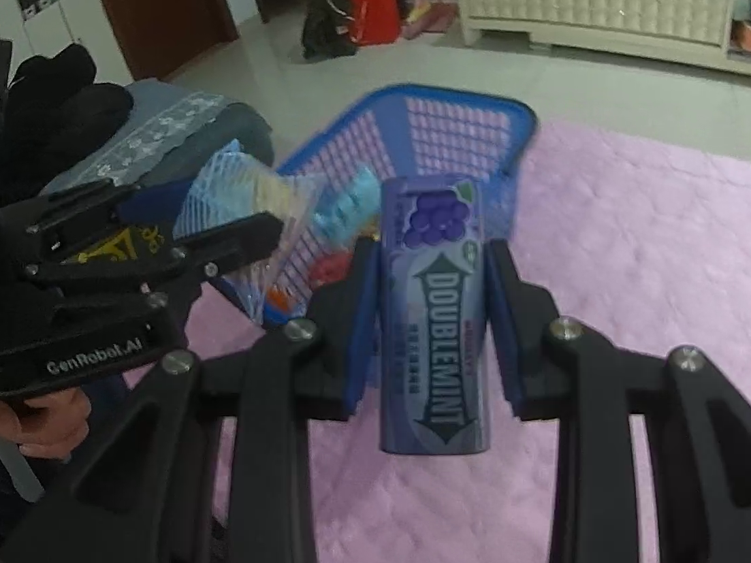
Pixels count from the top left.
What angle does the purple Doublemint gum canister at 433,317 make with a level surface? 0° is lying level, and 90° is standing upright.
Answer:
22°
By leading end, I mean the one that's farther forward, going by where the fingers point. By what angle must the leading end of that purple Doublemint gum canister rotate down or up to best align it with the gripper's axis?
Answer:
turn it down by 43°
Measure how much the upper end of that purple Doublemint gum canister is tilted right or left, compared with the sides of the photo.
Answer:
left by 2°
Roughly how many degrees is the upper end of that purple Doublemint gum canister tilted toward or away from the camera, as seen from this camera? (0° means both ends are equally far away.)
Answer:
away by 9°
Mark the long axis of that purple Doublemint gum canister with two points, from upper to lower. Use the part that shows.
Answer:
428,175 and 439,456
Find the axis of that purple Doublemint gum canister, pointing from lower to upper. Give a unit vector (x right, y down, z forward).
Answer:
[0.02, -0.97, 0.22]
